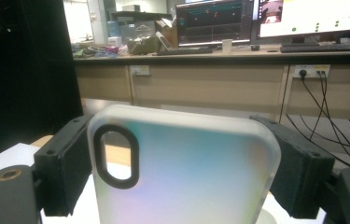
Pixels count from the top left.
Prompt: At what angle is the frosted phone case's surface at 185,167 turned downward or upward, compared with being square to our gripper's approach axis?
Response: 4° downward

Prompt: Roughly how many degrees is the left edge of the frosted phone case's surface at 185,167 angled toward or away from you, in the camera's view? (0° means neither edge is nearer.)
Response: 2° away from me

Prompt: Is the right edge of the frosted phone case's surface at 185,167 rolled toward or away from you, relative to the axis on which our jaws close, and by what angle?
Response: 10° toward me

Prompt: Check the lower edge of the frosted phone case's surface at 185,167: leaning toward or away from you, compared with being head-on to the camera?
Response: Away from me

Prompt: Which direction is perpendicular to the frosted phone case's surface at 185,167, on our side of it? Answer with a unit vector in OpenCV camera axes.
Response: (-0.06, 0.36, -0.93)

